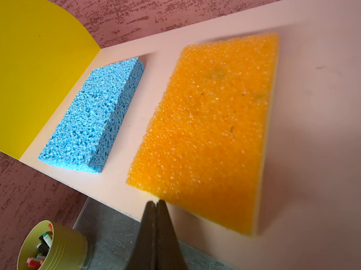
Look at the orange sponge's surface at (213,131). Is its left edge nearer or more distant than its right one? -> more distant
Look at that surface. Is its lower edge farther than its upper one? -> no
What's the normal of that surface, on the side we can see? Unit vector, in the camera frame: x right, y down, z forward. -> (-0.31, -0.50, -0.81)
